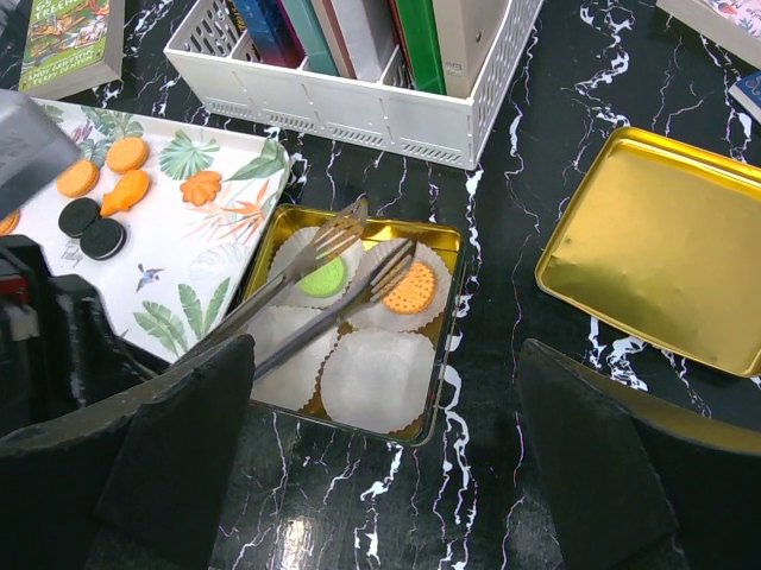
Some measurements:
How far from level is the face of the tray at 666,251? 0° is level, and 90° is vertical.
1 degree.

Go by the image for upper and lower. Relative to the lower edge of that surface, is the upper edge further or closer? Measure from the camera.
Further.

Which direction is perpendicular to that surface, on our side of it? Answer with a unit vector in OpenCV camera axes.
(-0.20, -0.36, -0.91)

